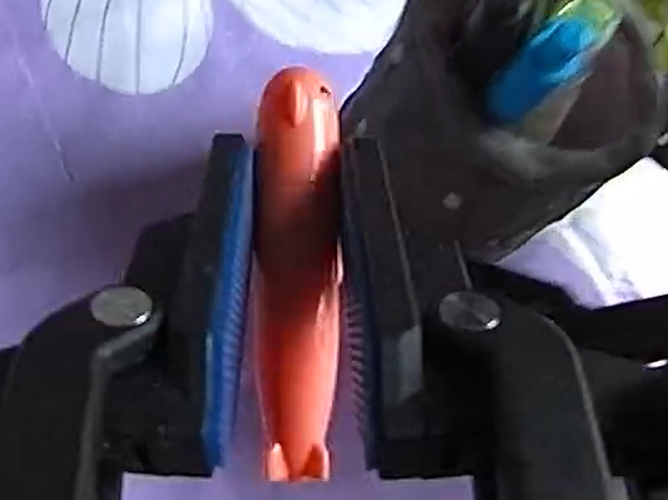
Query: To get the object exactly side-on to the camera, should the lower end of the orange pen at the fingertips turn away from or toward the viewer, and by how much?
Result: 0 degrees
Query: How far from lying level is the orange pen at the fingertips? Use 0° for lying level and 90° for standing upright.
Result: 17 degrees
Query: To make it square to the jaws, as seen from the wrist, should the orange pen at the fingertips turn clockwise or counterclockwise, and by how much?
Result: turn it 1 degree CW
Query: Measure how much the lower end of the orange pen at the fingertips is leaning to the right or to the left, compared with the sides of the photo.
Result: 1 degree right
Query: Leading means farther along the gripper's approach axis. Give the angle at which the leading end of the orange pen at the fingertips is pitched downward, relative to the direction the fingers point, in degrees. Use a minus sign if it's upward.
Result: -52
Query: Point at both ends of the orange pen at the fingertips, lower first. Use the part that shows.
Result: (300,480) and (294,67)
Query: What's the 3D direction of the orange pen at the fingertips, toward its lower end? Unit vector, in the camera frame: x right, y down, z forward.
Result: [0.02, 1.00, -0.03]
